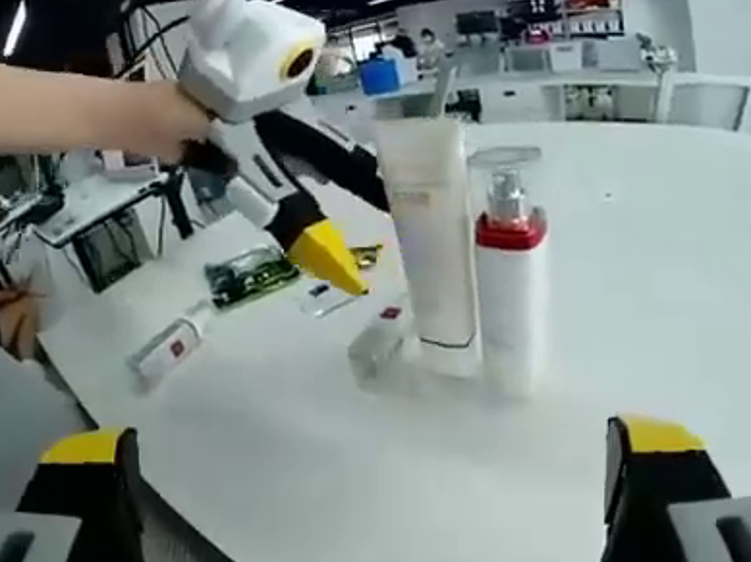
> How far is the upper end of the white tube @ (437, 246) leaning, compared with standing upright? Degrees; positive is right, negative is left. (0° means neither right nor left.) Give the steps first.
Ends: upper (419, 116); lower (450, 377)
Axis, lower to upper (right, down, forward): [-0.17, -0.87, -0.46]
Up: [-0.20, -0.85, -0.49]
Result: 1
